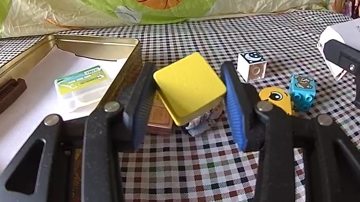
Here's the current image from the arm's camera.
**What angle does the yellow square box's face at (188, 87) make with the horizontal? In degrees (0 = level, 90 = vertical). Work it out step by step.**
Normal (right, down, forward): (-0.06, -0.30, -0.95)
Up: (-0.01, -0.73, -0.68)
Result: 30 deg

